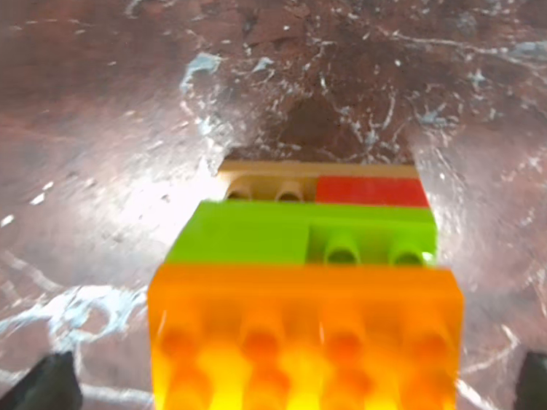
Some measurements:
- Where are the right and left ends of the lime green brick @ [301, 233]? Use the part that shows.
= [436, 236] and [167, 231]
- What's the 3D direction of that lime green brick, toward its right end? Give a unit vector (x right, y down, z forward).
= (1.00, 0.03, 0.09)
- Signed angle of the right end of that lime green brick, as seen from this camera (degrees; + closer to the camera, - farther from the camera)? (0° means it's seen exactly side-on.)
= -9
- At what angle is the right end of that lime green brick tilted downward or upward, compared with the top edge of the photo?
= 1 degree down
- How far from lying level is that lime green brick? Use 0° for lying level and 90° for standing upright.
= 11 degrees
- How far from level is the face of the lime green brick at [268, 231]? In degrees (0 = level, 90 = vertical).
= 89 degrees
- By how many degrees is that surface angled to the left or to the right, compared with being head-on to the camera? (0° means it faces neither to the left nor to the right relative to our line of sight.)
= 1 degree left
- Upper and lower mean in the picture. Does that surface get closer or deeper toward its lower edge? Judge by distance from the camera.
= Closer
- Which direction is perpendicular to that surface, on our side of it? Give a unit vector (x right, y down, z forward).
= (-0.01, -0.90, -0.44)
